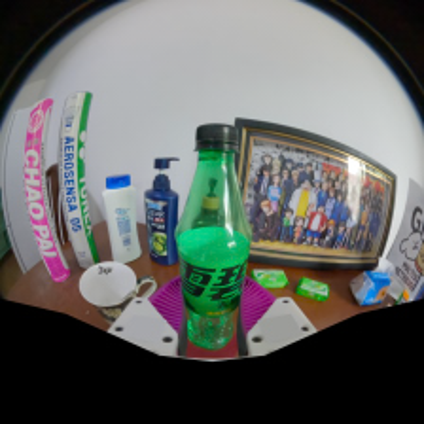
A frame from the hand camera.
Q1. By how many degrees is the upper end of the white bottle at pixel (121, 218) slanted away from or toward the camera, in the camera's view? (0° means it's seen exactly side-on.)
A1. 23° toward

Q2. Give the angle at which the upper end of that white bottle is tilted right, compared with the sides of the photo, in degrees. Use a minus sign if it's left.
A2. -6

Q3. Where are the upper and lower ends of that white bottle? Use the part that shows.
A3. (119, 175) and (128, 262)

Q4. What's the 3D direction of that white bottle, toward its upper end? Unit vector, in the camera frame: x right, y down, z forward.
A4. [0.10, -0.94, -0.33]

